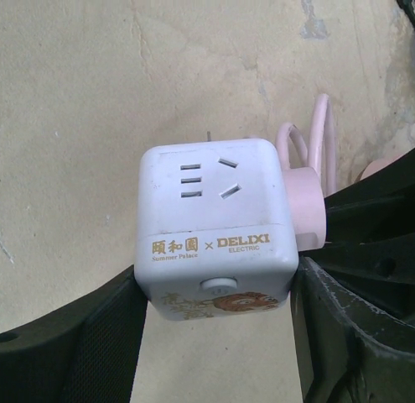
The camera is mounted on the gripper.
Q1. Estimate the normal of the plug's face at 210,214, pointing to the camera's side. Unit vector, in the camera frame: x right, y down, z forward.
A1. [-0.07, -0.51, -0.86]

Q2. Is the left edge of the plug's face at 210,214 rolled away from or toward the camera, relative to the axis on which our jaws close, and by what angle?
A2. 0 degrees.

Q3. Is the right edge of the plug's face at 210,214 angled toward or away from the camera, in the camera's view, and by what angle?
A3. 4 degrees toward the camera.

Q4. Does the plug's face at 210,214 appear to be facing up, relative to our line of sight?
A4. Yes.

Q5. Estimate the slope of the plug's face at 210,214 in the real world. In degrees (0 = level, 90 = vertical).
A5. 40 degrees.

